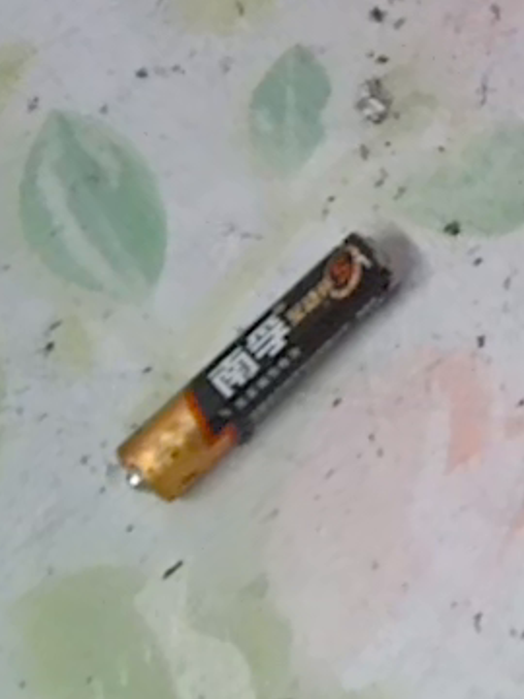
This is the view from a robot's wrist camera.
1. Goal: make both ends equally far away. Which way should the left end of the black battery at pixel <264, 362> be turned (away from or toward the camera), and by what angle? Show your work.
Ends: left <134, 486>; right <382, 249>
Axis, right to left (right, down, forward): (-0.72, 0.69, 0.06)
Result: turn it toward the camera by 4°
